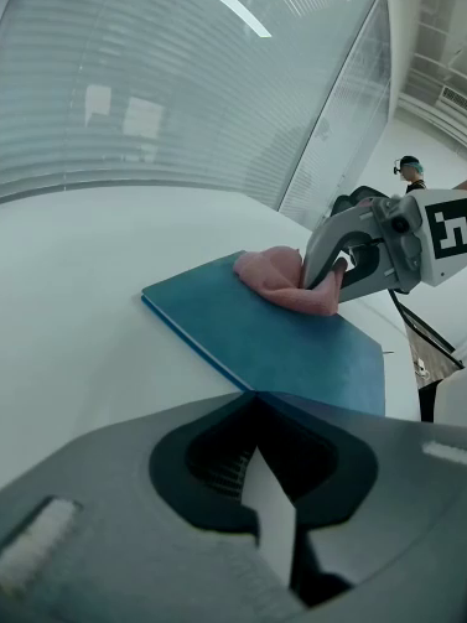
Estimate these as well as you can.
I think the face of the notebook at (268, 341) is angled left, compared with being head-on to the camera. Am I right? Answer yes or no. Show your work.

Normal (right, down, forward): x=0.30, y=-0.68, z=-0.67
Result: No.

